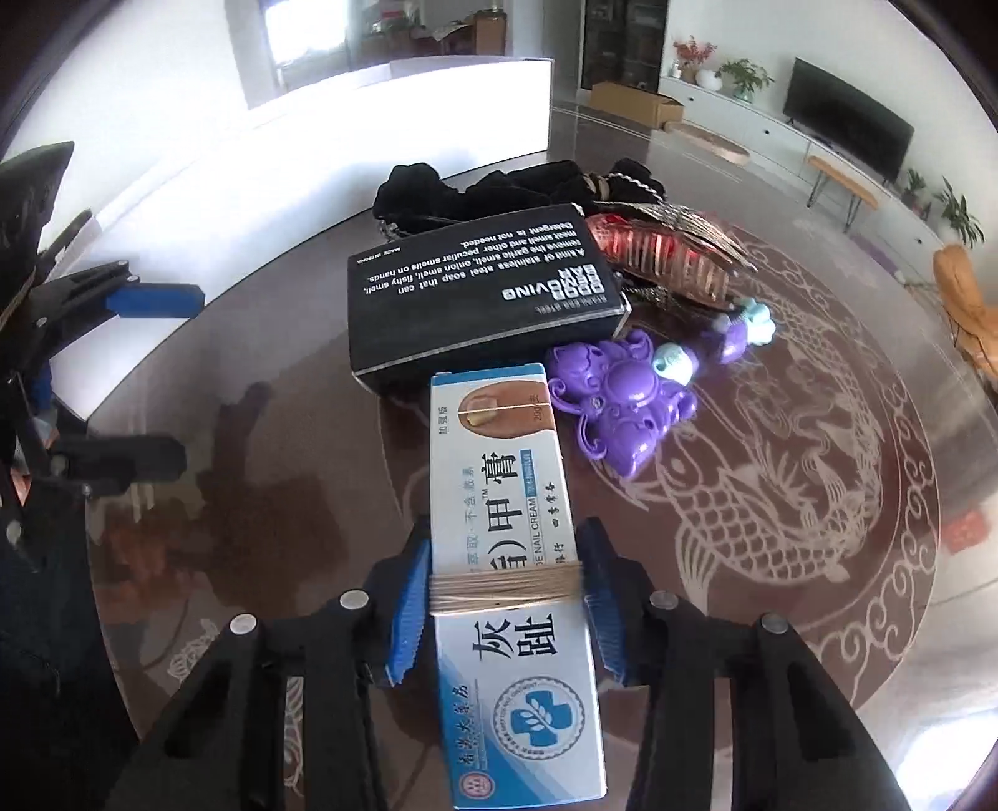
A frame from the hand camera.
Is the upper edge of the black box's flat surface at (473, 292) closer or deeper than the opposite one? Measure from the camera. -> deeper
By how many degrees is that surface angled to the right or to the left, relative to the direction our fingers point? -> to the left by 3°
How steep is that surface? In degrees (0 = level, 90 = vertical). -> 18°
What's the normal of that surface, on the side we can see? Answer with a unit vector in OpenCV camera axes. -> x=-0.05, y=-0.26, z=-0.97
